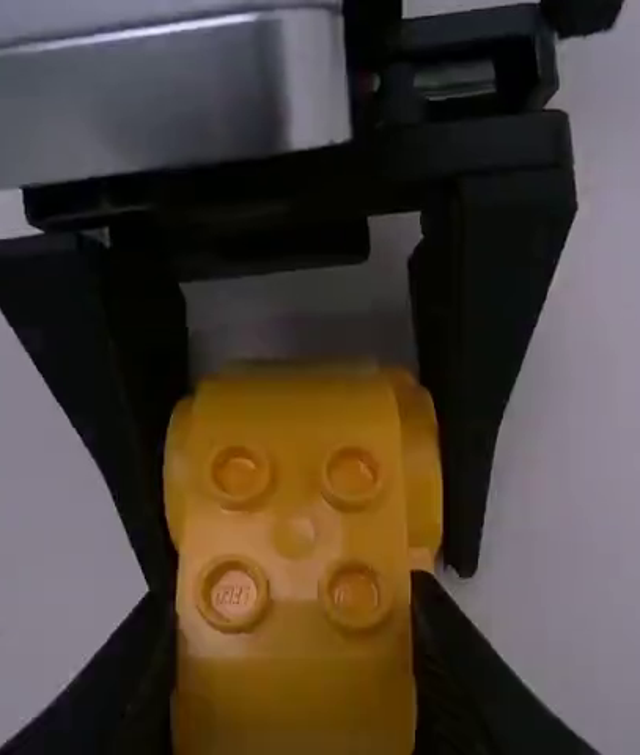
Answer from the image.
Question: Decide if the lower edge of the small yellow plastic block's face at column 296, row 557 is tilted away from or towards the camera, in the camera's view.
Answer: towards the camera

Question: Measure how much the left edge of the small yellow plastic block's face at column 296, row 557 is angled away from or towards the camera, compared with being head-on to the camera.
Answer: away from the camera by 3°

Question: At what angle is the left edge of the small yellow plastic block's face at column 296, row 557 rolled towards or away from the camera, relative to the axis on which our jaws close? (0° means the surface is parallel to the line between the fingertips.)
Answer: away from the camera by 2°

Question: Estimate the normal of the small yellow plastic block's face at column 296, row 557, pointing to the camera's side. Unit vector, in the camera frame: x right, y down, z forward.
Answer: x=-0.01, y=-0.41, z=-0.91

